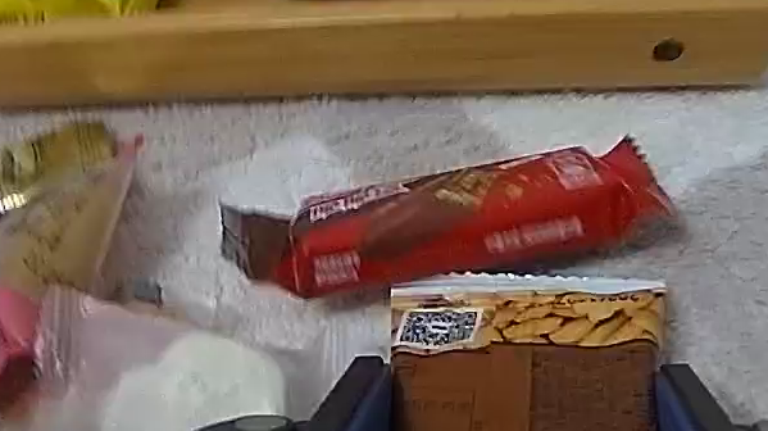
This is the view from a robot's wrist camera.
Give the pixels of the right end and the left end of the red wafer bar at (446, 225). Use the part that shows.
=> (666, 183) and (226, 264)
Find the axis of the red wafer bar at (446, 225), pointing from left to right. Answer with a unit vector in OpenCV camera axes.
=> x=0.98, y=-0.18, z=-0.09
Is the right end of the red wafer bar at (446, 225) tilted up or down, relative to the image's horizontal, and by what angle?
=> Up by 10°
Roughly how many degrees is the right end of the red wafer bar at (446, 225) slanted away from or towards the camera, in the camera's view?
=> Towards the camera by 2°
